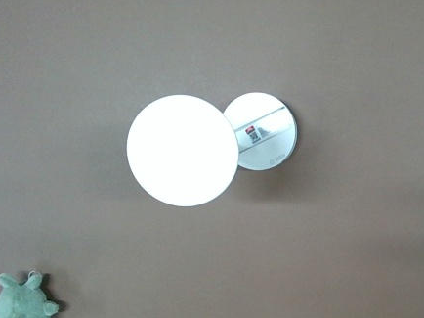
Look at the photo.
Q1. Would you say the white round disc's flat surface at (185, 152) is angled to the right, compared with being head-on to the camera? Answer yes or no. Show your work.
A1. Normal (right, down, forward): [-0.21, 0.03, -0.98]
Result: No

